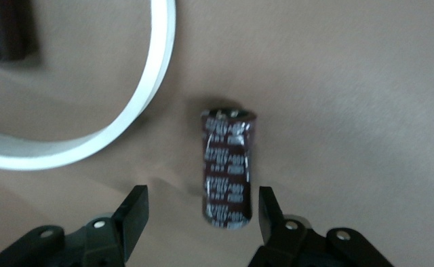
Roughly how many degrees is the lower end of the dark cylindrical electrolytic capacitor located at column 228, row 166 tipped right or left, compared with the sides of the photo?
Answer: Left by 1°
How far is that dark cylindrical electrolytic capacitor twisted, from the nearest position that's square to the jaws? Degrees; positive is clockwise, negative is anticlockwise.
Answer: 2
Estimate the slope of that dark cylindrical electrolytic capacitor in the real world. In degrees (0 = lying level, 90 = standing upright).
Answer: 3°
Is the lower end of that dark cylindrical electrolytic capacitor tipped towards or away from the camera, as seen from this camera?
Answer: Away
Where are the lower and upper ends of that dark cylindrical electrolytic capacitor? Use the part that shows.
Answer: column 226, row 229 and column 229, row 108
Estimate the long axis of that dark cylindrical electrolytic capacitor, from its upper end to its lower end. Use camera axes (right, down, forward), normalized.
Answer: [-0.01, 0.95, 0.30]
